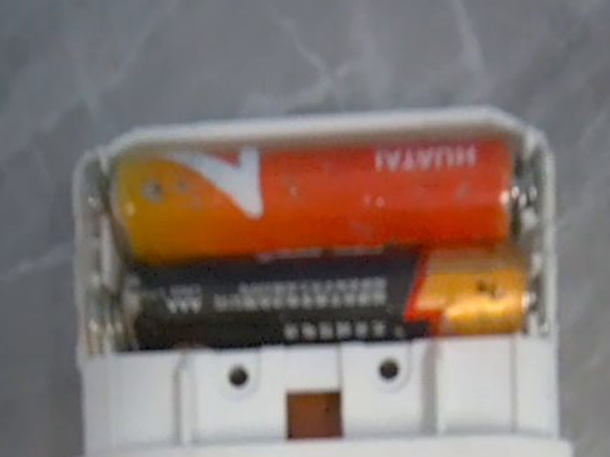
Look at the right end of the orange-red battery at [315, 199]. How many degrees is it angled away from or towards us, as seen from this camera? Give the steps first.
Ends: right [516, 192]; left [113, 207]
Axis, left to right (right, down, forward): (0.99, -0.04, -0.09)
Result: 5 degrees towards us
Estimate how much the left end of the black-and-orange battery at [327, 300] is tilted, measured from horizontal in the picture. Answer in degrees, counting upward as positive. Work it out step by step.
Ends: left [125, 314]; right [529, 285]
Result: -4
